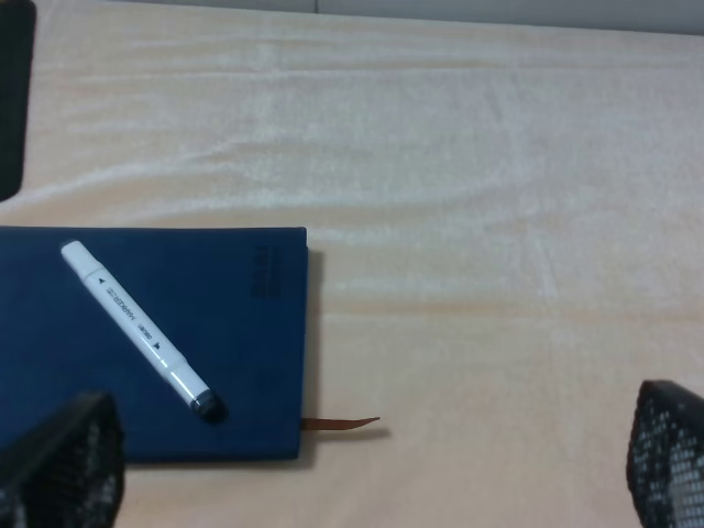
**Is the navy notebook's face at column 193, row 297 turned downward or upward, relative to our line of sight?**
up

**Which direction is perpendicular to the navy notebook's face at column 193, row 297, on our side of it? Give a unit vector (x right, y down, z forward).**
(0.00, -0.59, -0.81)

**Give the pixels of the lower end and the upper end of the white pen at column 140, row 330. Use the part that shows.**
column 212, row 413 and column 65, row 244

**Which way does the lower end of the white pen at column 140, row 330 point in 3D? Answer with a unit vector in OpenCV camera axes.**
(0.68, 0.59, -0.44)

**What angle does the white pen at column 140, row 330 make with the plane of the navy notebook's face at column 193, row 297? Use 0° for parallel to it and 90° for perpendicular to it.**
0 deg

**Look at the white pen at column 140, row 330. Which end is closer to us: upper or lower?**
lower

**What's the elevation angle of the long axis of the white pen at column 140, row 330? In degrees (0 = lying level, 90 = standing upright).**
1 deg

